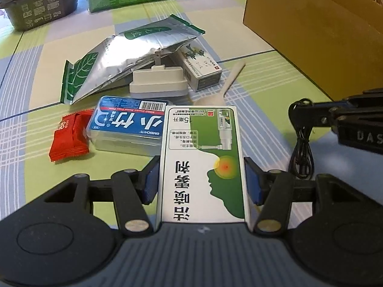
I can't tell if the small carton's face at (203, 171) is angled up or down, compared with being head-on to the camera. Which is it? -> Up
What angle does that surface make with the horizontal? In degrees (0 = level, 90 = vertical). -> 4 degrees
